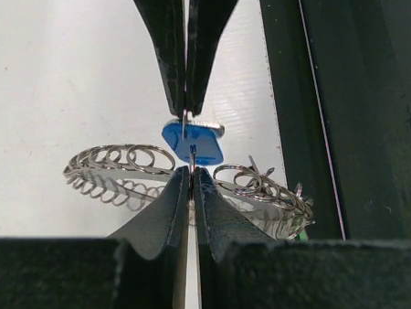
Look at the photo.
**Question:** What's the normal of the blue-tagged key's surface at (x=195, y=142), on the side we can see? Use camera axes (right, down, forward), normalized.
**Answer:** (0.03, 0.92, -0.40)

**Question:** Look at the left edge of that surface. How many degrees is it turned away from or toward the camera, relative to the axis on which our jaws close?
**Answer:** Toward by 1 degree.

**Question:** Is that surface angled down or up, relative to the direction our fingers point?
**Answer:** Down.

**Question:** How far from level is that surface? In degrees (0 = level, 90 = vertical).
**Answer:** 80 degrees.

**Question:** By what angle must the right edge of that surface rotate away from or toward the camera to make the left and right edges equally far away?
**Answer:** Turn it toward the camera by 2 degrees.

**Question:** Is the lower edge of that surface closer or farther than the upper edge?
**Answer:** Farther.

